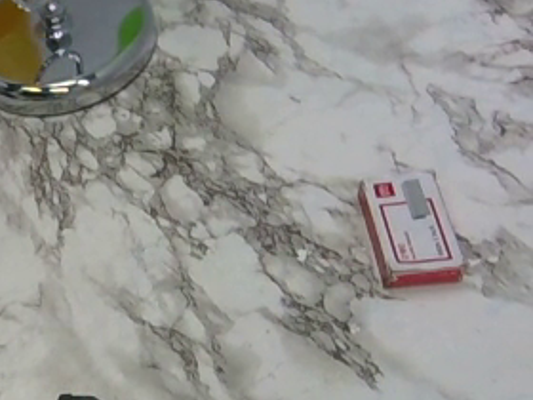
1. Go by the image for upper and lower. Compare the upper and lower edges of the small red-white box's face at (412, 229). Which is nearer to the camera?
lower
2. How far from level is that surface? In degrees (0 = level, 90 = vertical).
1°
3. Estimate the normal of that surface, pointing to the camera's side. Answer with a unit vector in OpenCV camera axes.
[0.03, -0.63, -0.78]
